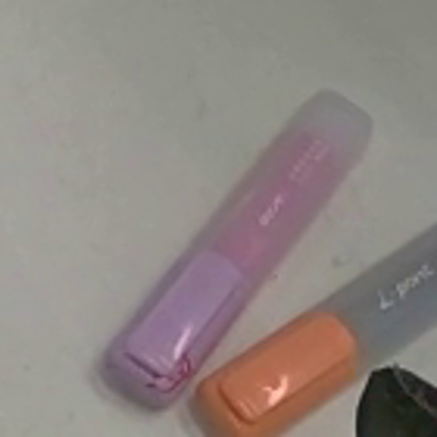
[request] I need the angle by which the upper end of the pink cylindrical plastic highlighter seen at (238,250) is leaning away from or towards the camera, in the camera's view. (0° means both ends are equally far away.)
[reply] 33° away.
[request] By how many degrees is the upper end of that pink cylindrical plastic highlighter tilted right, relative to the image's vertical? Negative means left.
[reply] 37
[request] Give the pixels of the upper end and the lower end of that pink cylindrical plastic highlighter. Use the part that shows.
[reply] (349,100) and (128,396)
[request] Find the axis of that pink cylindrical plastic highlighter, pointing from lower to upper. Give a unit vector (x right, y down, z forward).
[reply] x=0.51, y=-0.67, z=0.54
